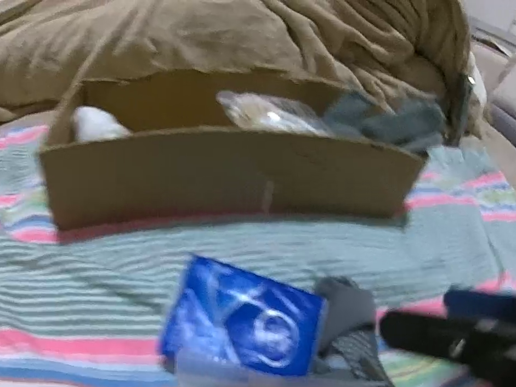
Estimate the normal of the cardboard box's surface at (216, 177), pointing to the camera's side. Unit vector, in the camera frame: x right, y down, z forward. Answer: [0.18, 0.66, -0.73]
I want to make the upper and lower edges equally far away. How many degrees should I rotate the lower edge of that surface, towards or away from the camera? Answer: Turn it towards the camera by 38°
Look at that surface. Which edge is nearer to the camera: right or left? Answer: The left edge
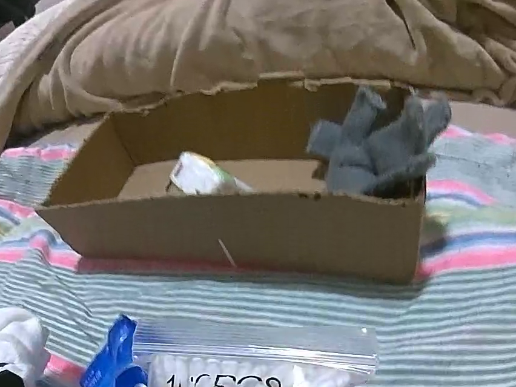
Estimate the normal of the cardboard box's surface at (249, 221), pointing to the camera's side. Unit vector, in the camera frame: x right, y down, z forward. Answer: [-0.24, 0.71, -0.66]
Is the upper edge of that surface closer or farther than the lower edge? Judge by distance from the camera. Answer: Closer
